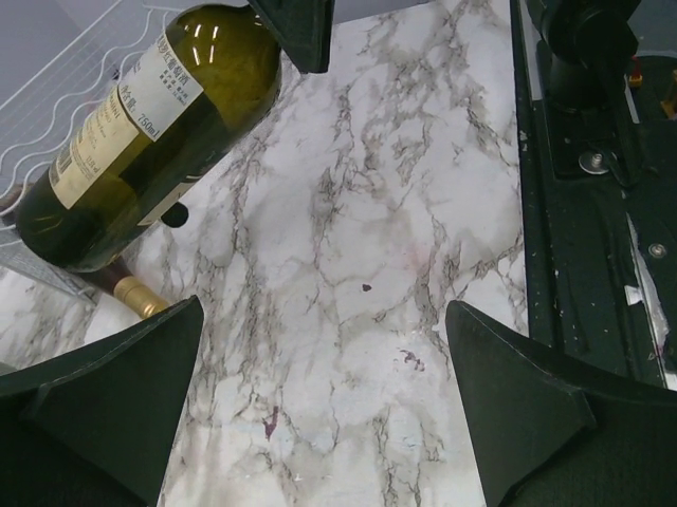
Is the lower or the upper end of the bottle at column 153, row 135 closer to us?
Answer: the upper end
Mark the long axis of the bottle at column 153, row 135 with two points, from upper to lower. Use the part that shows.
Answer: column 258, row 16 and column 44, row 259
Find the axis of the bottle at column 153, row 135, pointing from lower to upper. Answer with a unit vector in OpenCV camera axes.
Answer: (0.74, -0.59, -0.31)
